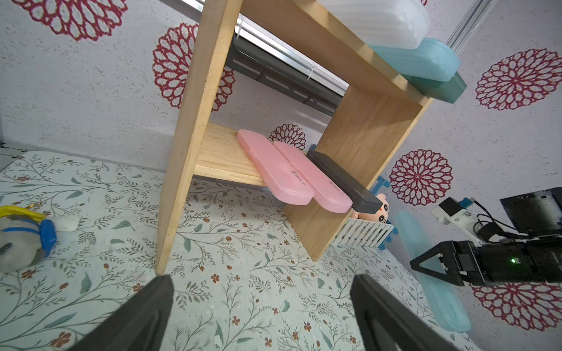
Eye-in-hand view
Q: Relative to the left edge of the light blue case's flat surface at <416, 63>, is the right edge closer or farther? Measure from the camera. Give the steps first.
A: Normal (right, down, forward): x=-0.44, y=0.84, z=0.33
Result: Closer.
